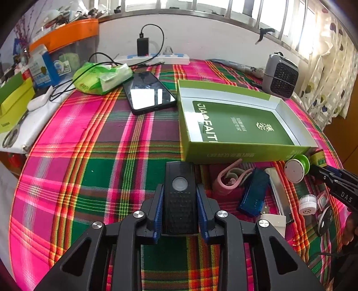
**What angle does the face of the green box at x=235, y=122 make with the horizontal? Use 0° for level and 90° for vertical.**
1°

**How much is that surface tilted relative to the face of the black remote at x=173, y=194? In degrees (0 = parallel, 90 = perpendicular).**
5°

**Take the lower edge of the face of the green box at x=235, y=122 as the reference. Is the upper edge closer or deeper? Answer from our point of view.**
Deeper

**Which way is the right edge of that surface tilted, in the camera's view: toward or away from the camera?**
Away

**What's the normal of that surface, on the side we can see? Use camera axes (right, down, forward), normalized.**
(0.09, -0.64, -0.76)

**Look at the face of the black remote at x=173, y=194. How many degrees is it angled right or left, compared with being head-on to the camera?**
0°

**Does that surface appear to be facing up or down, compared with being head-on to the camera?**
Up

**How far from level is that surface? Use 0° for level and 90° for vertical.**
5°

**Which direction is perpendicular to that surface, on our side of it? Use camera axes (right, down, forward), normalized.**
(0.03, -0.60, -0.80)

